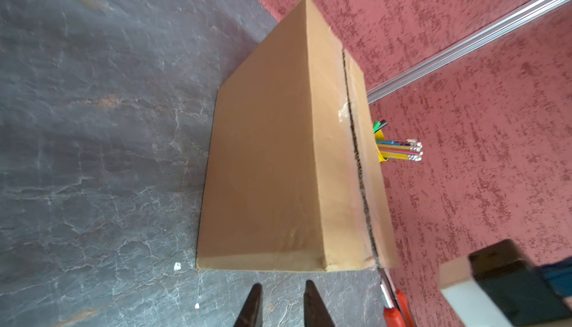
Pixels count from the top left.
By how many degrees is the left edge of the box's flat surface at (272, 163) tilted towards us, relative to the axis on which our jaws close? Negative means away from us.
-45

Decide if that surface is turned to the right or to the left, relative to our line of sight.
To the left

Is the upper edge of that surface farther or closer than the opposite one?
Farther

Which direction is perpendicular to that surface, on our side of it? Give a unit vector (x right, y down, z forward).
x=-0.69, y=-0.30, z=-0.66

